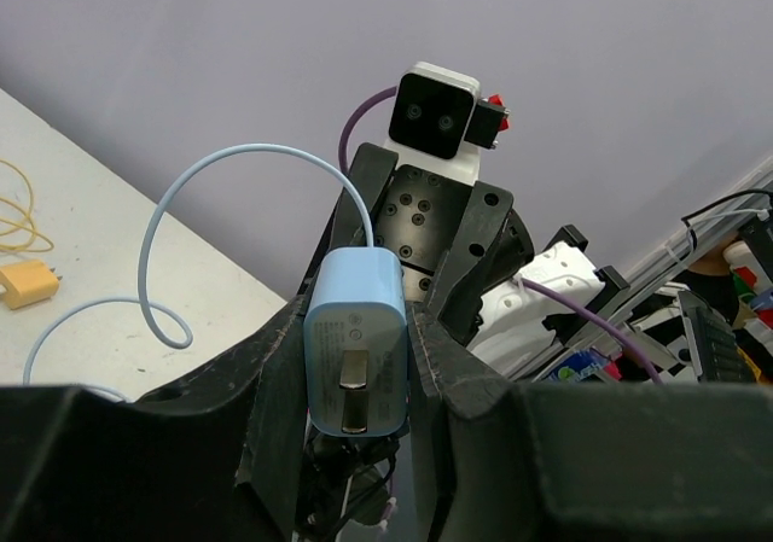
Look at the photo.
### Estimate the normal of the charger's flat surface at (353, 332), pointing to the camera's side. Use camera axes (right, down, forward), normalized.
[0.03, 0.33, -0.94]

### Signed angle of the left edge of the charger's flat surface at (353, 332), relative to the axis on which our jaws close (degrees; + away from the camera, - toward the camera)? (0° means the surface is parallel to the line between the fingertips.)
-1

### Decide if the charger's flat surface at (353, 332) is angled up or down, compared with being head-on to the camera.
Down.

